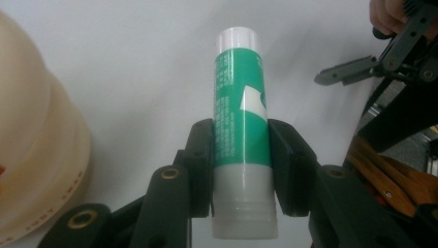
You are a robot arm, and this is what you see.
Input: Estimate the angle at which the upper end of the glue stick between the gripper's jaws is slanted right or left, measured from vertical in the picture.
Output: left by 1 degree
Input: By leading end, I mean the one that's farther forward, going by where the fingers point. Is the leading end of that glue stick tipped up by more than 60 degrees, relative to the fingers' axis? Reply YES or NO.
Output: NO
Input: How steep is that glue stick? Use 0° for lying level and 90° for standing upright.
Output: 0 degrees
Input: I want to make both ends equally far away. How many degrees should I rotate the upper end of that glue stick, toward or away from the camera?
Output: turn it toward the camera by 29 degrees
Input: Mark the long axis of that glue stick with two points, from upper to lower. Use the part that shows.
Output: (239,27) and (244,238)
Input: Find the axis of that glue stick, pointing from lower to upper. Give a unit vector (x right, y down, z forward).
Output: (0.02, -0.90, 0.43)
